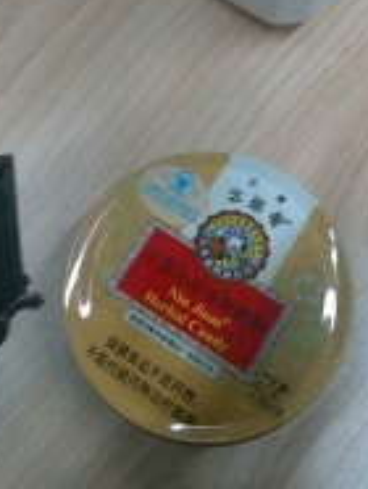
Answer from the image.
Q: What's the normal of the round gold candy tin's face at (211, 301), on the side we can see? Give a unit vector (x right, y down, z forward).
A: x=-0.01, y=-0.23, z=-0.97
